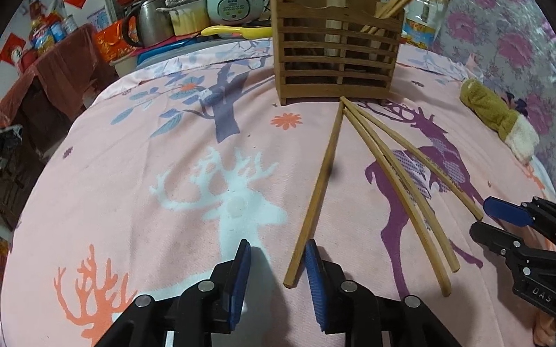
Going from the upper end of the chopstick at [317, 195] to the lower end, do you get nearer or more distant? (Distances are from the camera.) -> Nearer
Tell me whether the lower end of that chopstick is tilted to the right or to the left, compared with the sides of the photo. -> To the left
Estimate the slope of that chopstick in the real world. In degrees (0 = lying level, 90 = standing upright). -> 1°
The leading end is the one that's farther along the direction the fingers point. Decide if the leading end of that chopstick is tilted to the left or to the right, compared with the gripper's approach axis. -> To the right
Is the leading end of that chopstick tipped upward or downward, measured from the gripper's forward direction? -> Upward
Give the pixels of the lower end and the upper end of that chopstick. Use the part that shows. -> [286, 287] and [343, 102]
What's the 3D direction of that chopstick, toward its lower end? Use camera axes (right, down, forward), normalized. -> x=-0.34, y=0.71, z=-0.62
